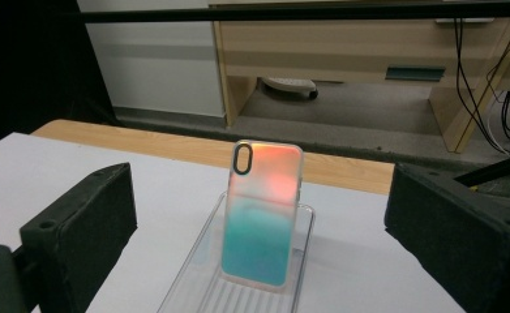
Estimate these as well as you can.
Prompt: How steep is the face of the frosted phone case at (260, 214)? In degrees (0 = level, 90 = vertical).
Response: 54 degrees

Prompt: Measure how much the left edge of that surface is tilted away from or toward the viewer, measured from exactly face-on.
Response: away from the viewer by 11 degrees

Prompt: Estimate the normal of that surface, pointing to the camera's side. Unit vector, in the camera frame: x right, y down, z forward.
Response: [-0.21, 0.00, -0.98]

